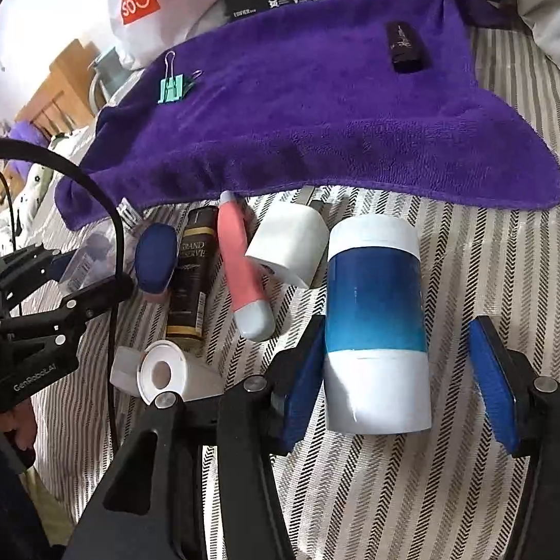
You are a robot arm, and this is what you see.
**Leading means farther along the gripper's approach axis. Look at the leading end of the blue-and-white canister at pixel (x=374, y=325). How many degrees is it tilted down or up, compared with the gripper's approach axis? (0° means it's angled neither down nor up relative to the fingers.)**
50° up

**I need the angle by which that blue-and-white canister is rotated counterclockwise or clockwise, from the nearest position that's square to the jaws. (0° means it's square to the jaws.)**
3° counterclockwise

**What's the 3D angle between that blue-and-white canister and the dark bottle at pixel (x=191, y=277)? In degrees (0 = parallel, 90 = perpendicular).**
5°

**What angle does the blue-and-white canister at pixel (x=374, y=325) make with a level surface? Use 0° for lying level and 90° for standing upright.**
3°

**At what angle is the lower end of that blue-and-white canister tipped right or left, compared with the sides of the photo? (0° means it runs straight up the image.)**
1° right

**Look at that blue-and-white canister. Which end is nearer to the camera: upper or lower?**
lower

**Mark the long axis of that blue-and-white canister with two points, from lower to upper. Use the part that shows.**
(x=378, y=435) and (x=373, y=213)

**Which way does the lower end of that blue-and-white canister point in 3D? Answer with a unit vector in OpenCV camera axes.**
x=-0.10, y=0.95, z=-0.30

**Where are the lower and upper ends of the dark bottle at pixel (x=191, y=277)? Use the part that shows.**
(x=182, y=351) and (x=208, y=204)

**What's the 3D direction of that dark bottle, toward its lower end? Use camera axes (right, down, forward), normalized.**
x=-0.08, y=0.92, z=-0.38

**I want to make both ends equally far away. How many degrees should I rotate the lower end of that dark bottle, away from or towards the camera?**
turn it 21° away from the camera

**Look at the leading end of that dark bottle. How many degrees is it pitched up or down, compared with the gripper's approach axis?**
46° up

